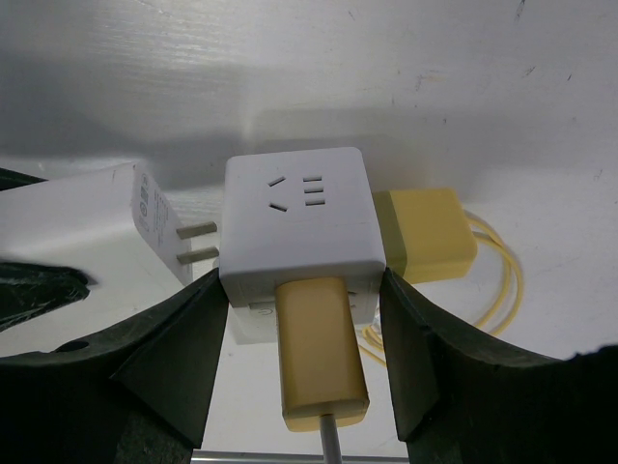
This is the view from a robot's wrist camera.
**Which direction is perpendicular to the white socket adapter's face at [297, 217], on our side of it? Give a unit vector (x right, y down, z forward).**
(-0.05, -0.57, -0.82)

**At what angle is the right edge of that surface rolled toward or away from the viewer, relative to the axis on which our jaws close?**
Toward by 1 degree.

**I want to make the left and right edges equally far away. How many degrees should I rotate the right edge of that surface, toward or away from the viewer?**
Turn it away from the viewer by 5 degrees.

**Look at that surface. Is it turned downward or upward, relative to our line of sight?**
Up.

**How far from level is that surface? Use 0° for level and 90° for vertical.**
68 degrees.

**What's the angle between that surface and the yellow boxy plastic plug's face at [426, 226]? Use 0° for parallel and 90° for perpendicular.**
1 degree.

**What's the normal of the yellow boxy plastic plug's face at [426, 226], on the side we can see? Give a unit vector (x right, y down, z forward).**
(-0.06, -0.56, -0.83)

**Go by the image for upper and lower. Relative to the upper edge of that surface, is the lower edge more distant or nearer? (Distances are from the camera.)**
Nearer.

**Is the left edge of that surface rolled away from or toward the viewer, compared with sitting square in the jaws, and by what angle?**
Away by 2 degrees.

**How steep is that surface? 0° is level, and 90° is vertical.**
67 degrees.

